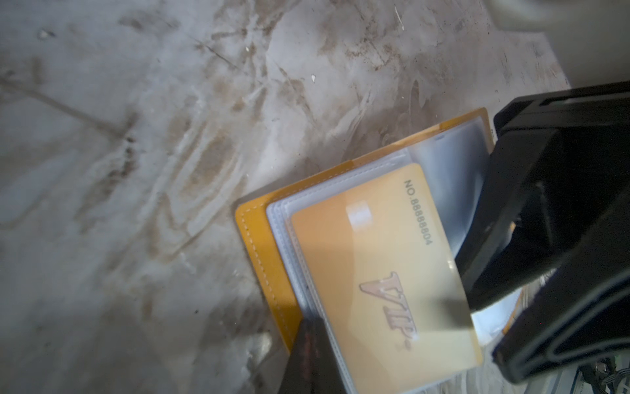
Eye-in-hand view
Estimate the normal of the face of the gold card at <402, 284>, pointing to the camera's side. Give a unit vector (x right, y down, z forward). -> (0.01, 0.01, -1.00)
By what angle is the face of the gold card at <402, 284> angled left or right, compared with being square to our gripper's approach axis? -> left by 1°
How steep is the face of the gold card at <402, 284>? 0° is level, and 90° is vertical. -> 32°
